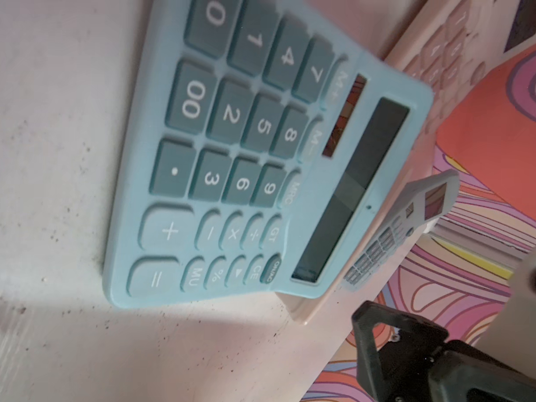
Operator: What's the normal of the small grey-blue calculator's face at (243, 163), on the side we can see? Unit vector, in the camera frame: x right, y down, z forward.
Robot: [0.68, 0.39, -0.62]
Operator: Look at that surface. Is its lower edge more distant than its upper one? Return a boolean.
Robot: true
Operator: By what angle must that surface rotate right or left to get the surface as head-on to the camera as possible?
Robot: turn it left by 42°
